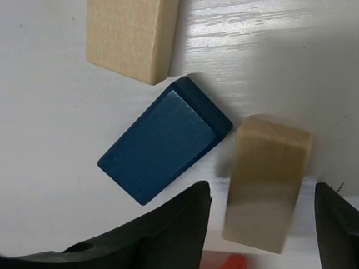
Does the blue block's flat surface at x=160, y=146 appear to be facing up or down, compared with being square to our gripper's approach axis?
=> up
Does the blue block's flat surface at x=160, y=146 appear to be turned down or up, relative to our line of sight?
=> down
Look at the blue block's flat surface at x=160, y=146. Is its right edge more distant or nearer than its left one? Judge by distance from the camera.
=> nearer
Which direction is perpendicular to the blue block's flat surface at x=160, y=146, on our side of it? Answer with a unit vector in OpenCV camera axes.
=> x=-0.42, y=0.39, z=-0.82
